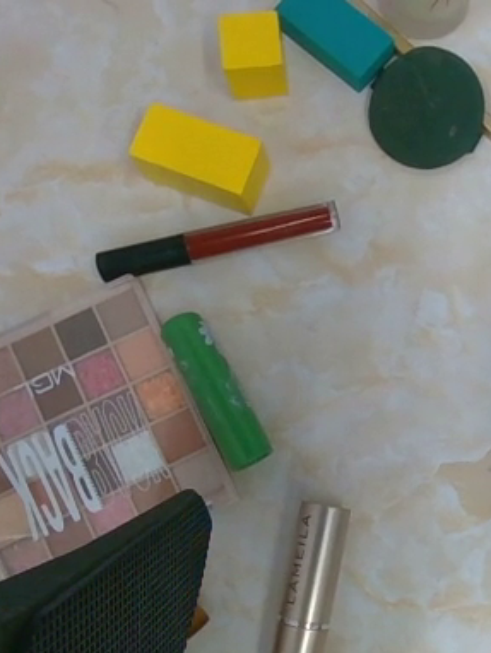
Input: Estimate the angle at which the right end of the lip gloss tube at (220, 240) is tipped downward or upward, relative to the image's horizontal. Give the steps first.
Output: Ends: right (337, 214); left (97, 268)
Result: Up by 13 deg.
